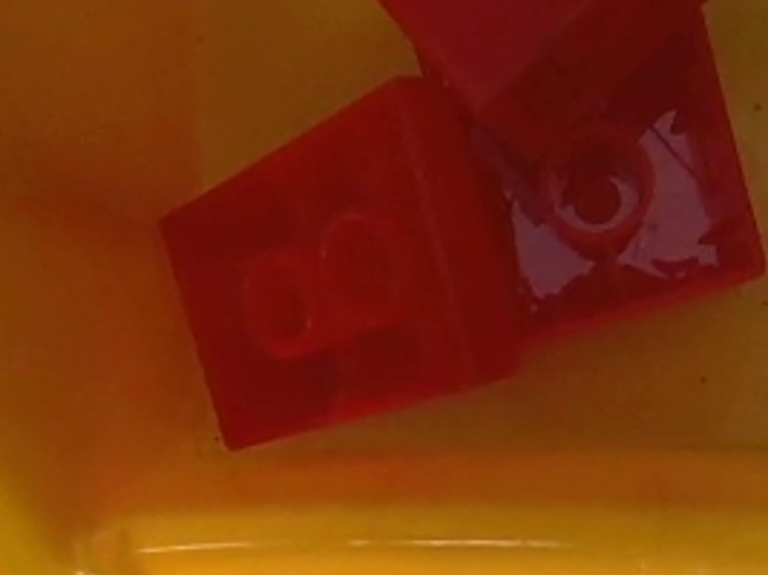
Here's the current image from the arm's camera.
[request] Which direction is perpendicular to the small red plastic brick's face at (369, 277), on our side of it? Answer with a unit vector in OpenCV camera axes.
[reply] (-0.68, 0.15, -0.72)
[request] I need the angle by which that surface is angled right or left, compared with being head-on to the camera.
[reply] 44° left
